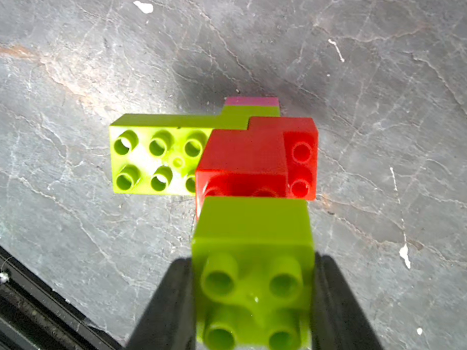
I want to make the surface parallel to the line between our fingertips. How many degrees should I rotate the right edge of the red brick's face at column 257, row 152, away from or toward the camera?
turn it toward the camera by 2°
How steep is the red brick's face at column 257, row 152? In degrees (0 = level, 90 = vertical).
86°
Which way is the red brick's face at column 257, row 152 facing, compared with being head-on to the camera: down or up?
up
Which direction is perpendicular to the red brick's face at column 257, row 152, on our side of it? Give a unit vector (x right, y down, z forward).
[0.03, -0.87, -0.50]
